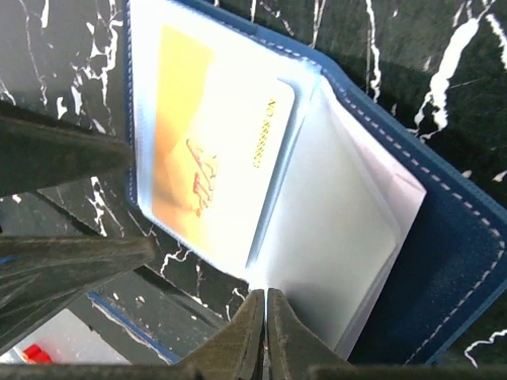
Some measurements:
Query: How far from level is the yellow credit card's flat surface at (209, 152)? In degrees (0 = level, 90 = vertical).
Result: 1 degree
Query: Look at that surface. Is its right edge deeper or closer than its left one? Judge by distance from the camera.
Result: closer
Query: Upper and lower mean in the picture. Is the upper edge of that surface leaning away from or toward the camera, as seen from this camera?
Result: toward the camera
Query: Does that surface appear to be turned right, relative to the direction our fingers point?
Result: nope
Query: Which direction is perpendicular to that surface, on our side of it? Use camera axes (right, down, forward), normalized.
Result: [-0.58, 0.38, -0.72]
